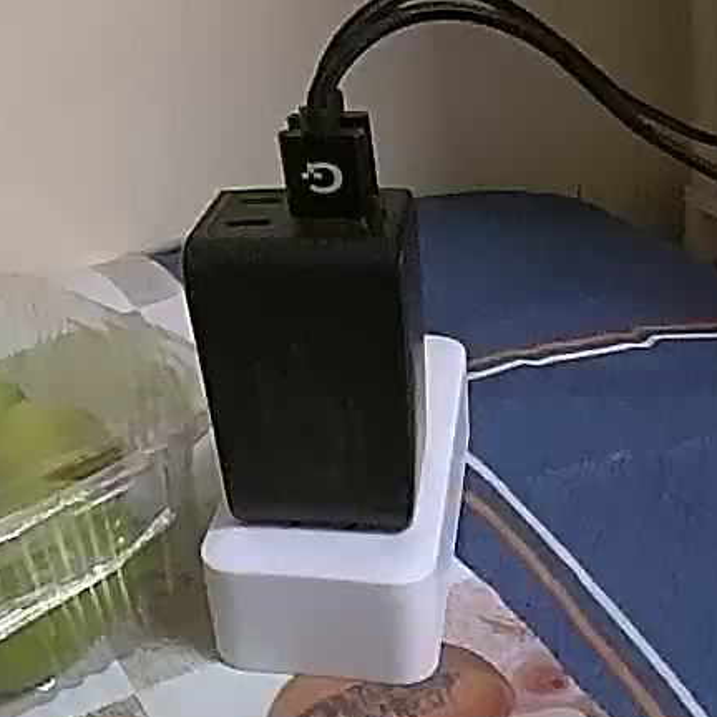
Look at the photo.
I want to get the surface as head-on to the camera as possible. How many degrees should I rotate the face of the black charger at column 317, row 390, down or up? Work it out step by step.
Normal (right, down, forward): [-0.08, 0.47, -0.88]
Result: Turn it up by 30°.

